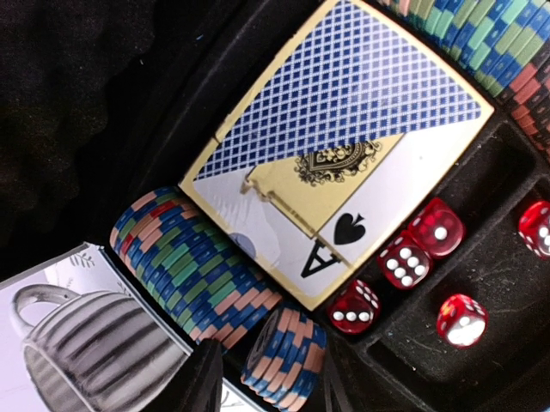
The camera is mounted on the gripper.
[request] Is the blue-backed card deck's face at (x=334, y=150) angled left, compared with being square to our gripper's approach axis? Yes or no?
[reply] Yes
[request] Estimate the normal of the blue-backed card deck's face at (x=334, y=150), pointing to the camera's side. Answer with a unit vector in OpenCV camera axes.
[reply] [-0.27, 0.15, -0.95]
